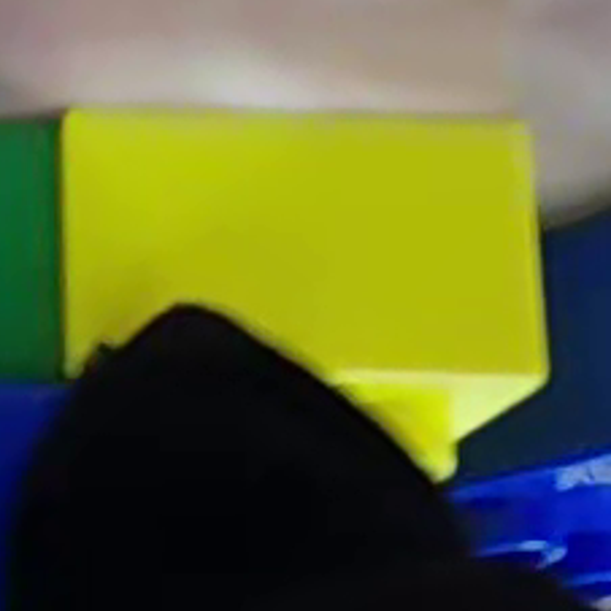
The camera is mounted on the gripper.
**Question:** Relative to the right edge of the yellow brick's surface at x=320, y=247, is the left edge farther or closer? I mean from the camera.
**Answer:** closer

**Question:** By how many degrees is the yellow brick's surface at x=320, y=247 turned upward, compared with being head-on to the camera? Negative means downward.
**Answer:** 17

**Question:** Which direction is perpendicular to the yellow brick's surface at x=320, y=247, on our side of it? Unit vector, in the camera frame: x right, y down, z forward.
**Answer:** x=0.38, y=-0.23, z=-0.90

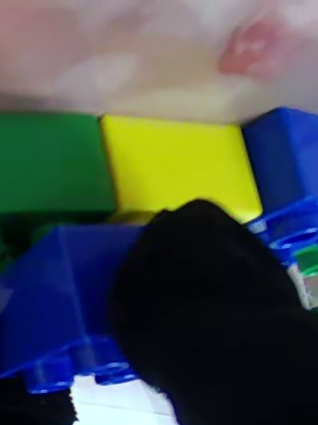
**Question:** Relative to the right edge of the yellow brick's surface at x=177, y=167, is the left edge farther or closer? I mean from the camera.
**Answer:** closer

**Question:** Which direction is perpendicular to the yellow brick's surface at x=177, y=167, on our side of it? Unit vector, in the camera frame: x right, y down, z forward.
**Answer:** x=0.63, y=-0.37, z=-0.68

